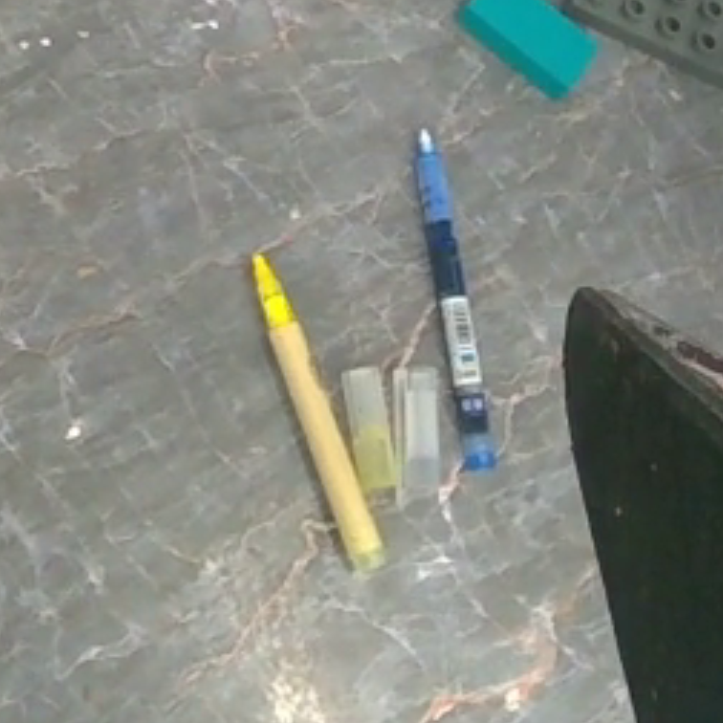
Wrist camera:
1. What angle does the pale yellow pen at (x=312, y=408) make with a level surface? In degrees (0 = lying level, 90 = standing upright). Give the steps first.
Ends: upper (x=255, y=254); lower (x=373, y=569)
Axis, lower to upper (right, down, forward): [-0.36, -0.93, 0.11]
Up: [0.35, -0.20, -0.91]
Result: 2 degrees
